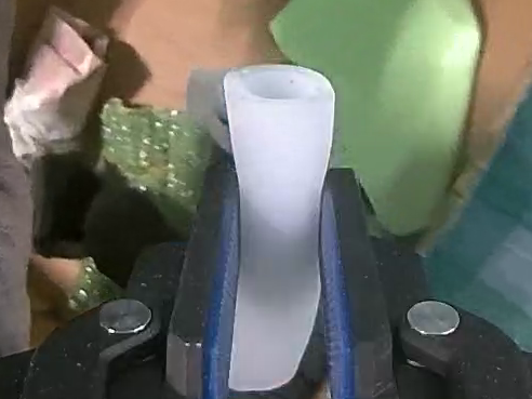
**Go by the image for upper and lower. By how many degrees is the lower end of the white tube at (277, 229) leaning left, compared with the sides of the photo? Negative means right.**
1

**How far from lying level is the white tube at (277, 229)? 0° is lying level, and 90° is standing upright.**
28°.

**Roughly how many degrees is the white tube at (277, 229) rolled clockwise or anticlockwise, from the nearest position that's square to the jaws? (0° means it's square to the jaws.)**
Clockwise by 1°.

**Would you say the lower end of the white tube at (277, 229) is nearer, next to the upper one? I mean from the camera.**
Nope.

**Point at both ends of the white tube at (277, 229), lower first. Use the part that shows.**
(273, 392) and (281, 66)

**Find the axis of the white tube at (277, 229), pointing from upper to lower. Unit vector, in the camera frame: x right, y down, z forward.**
x=-0.01, y=0.87, z=0.49

